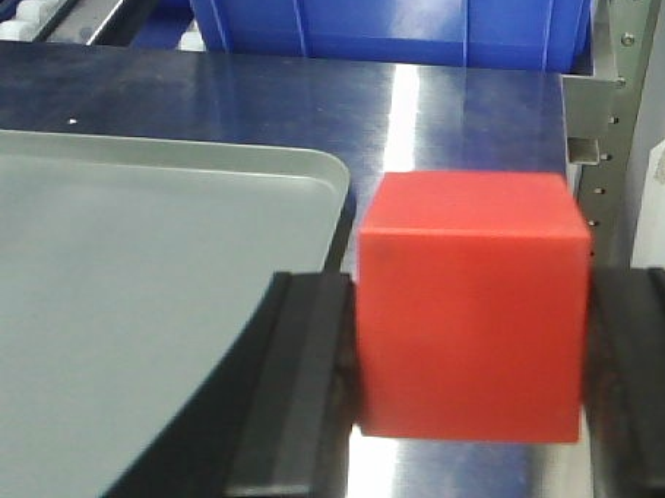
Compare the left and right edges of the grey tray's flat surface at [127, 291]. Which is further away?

Left.

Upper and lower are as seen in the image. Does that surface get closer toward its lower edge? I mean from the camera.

Yes.

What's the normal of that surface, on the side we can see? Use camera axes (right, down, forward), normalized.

x=-0.09, y=-0.69, z=-0.72

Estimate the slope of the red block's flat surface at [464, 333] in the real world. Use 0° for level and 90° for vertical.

70°.

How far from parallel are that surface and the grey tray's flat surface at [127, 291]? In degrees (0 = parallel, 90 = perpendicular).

67°.

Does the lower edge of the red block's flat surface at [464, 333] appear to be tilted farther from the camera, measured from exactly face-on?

Yes.

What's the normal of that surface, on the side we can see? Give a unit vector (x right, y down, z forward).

x=-0.16, y=0.40, z=-0.90

